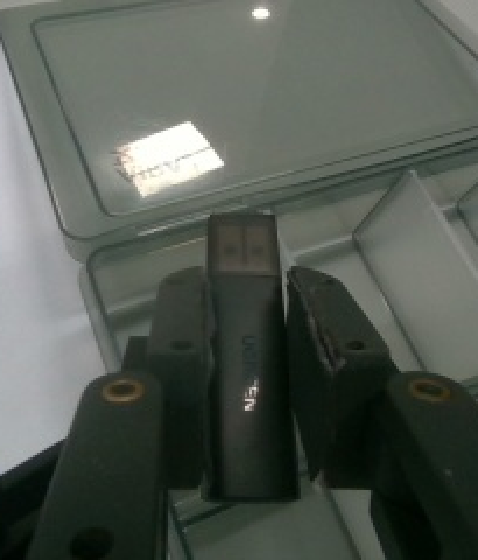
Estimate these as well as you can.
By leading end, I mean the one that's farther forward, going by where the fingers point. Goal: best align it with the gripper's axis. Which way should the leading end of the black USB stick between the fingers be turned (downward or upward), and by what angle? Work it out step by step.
Ends: upper [242, 213]; lower [253, 501]
Axis, lower to upper (right, down, forward): x=-0.03, y=-0.87, z=0.49
Fingers: x=-0.08, y=-0.30, z=0.95
Result: Turn it 43 degrees down.
